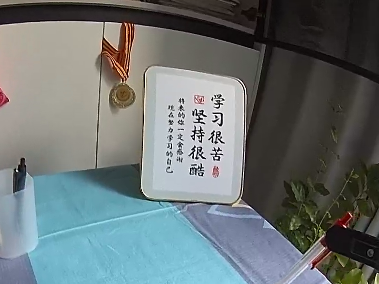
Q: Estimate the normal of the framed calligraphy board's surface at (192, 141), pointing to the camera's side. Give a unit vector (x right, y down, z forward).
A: (0.32, -0.08, -0.94)
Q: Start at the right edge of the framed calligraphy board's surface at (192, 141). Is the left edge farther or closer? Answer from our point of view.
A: Closer
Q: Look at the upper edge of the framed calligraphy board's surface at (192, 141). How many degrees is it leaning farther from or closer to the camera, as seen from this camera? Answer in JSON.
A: {"direction": "farther", "degrees": 5}
